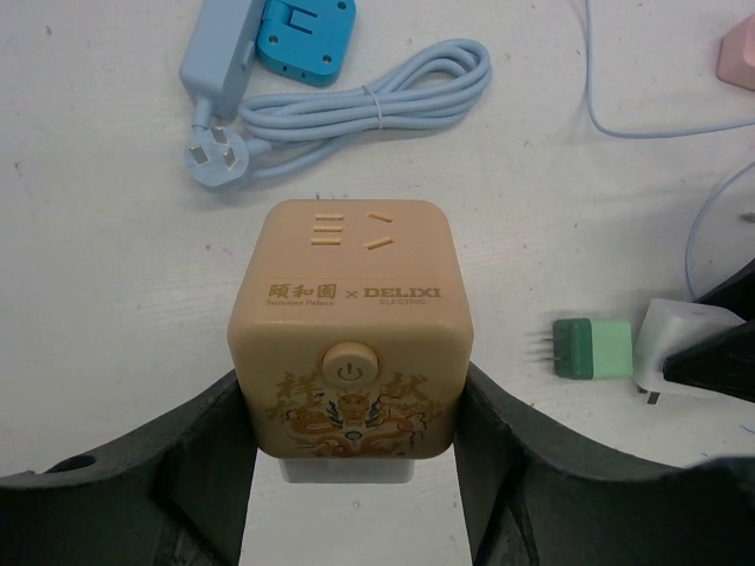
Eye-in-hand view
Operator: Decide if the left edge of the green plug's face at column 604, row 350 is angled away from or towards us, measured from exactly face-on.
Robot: Towards
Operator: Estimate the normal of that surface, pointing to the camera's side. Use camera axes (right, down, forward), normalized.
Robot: x=0.19, y=-0.12, z=-0.97
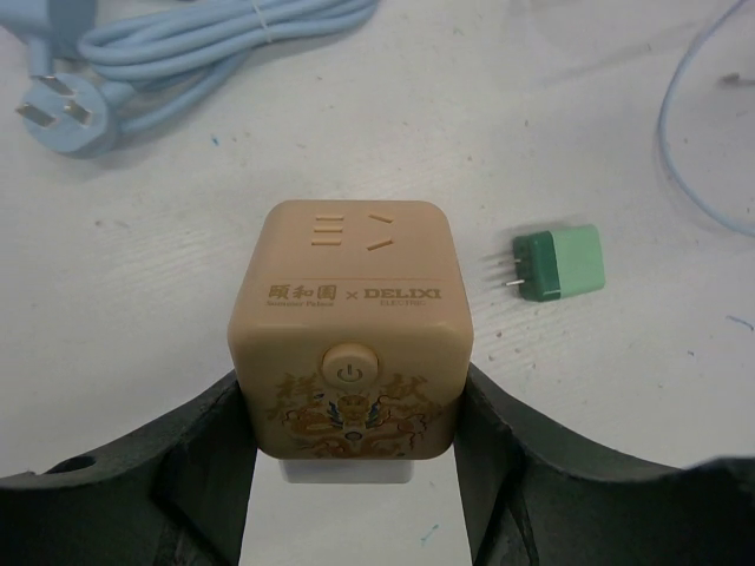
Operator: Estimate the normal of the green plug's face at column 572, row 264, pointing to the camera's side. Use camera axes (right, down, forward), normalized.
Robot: x=0.19, y=0.01, z=-0.98
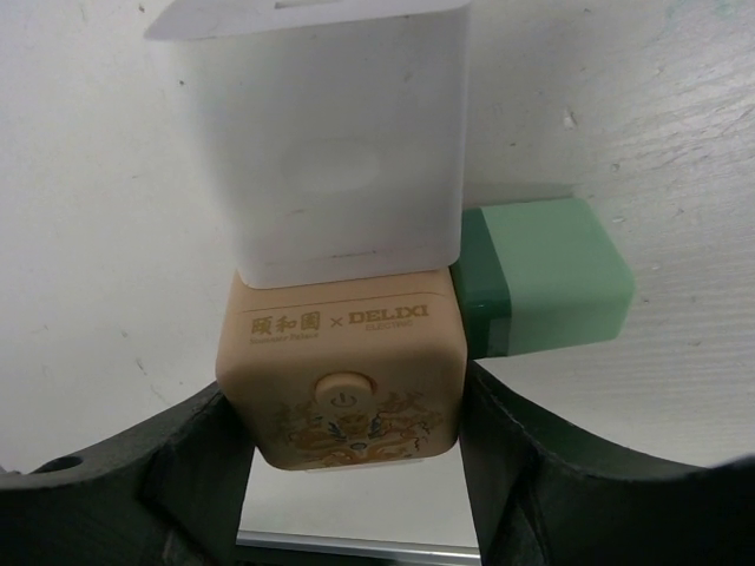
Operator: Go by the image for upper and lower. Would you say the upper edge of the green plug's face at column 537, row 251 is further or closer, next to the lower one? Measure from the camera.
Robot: Further
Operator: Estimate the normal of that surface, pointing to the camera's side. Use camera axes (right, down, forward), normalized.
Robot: x=-0.10, y=-0.71, z=-0.69
